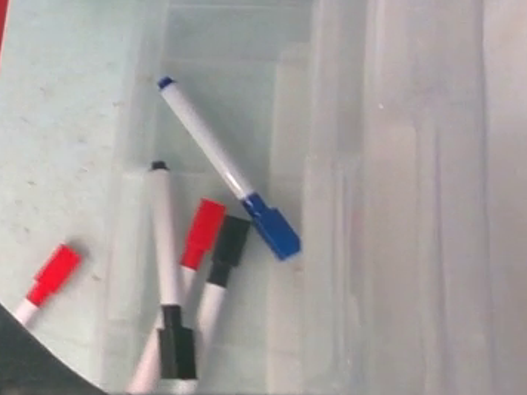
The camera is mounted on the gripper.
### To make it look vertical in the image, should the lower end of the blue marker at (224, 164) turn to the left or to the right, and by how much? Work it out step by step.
Ends: lower (293, 255); upper (160, 79)
Result: Turn it 37° left.

